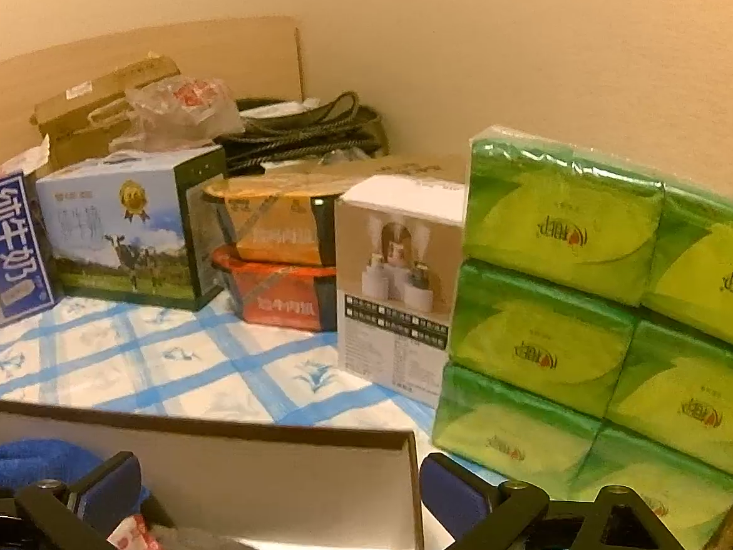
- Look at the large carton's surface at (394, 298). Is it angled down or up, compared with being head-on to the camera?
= down
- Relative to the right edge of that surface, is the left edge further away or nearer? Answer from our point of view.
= further away
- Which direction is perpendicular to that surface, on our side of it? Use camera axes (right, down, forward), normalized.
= (-0.55, 0.33, -0.76)
